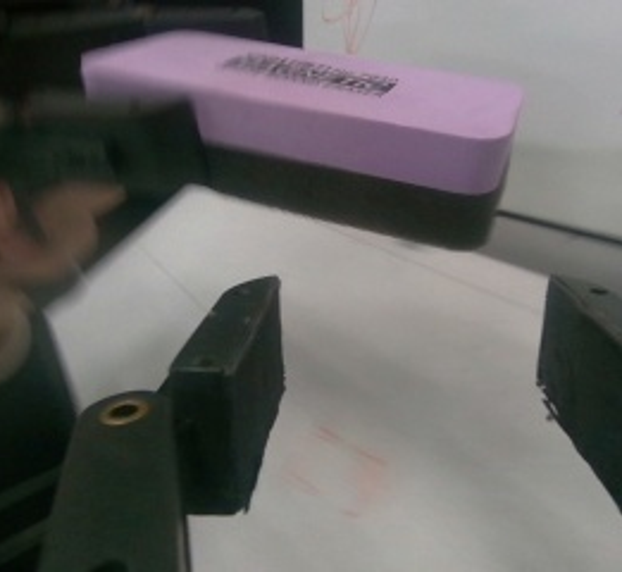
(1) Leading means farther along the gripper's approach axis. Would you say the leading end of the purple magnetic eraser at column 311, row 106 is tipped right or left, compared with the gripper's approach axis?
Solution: Left.
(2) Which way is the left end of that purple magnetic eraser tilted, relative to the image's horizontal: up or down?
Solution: Up.
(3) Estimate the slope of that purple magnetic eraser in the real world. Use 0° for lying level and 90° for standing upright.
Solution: 28 deg.
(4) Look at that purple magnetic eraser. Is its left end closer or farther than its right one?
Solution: Farther.
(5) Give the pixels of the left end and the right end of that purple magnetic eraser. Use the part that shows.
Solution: column 85, row 47 and column 509, row 158
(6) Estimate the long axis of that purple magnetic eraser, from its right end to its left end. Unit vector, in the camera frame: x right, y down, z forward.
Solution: x=-0.86, y=-0.33, z=0.38
